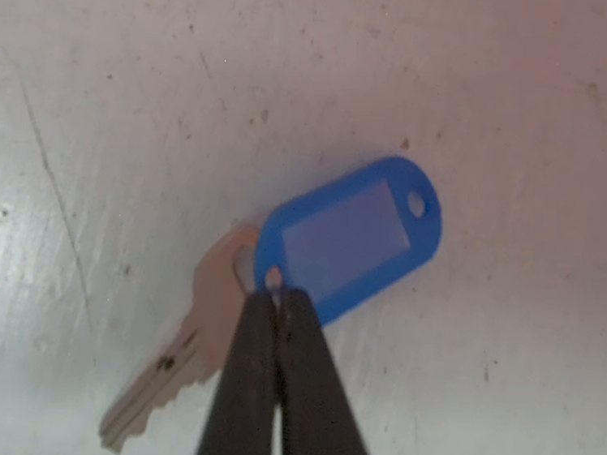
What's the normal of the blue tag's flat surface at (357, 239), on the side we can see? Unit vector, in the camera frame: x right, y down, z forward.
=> (0.33, 0.17, -0.93)
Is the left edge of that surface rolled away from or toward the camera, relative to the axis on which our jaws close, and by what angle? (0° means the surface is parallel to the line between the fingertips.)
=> 15° toward the camera
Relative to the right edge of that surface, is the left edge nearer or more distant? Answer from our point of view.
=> nearer
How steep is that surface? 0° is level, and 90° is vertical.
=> 13°
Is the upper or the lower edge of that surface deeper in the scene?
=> the lower edge
